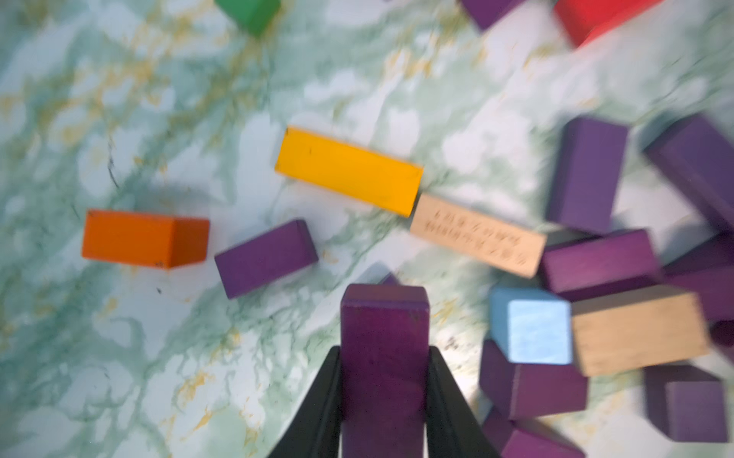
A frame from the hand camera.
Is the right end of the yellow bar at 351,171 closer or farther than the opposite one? Closer
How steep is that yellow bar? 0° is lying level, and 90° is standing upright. 0°
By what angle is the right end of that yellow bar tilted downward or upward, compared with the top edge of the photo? 21° down
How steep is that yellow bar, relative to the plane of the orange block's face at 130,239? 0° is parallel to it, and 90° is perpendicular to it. 0°
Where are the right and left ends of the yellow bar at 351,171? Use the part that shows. 416,196 and 281,144
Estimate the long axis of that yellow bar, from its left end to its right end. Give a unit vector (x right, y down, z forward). (0.93, 0.35, -0.11)
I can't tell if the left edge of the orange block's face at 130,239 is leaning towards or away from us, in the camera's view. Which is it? Away
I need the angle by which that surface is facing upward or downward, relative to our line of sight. 6° down
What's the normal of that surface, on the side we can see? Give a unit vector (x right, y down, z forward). (-0.14, 0.05, -0.99)
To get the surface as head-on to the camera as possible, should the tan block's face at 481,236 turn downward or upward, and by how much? Turn it 2° up
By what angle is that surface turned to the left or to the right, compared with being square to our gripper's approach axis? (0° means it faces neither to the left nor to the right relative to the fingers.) 6° left
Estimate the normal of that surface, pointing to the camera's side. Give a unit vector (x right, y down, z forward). (-0.13, 0.02, -0.99)
